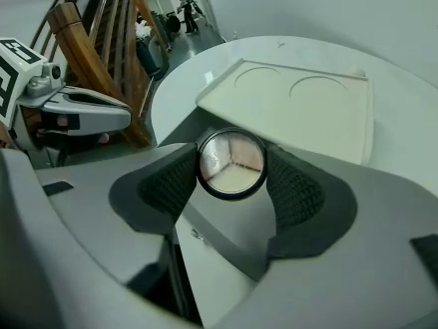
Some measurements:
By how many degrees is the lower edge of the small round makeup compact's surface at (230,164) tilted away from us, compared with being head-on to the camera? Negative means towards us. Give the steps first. Normal (right, down, forward): (-0.07, 0.09, -0.99)
Result: 5
